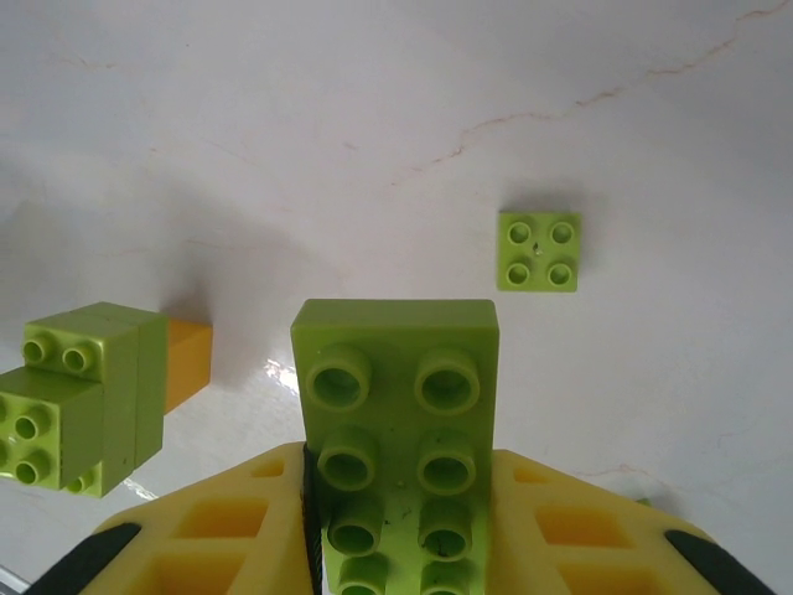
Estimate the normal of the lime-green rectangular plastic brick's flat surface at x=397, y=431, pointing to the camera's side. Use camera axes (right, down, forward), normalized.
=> (-0.08, 0.33, -0.94)
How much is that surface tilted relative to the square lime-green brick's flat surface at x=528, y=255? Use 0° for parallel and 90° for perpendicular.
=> 11°.
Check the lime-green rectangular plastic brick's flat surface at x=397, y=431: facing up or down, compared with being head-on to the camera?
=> Down.
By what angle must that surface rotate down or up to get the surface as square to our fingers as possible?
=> Turn it 7° down.
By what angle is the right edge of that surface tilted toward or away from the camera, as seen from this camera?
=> 6° toward.
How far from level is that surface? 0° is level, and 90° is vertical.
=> 9°.
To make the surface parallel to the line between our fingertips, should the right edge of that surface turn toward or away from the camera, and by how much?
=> Turn it 4° away from the camera.
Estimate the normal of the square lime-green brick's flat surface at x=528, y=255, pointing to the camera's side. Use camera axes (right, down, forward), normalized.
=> (-0.16, 0.17, -0.97)
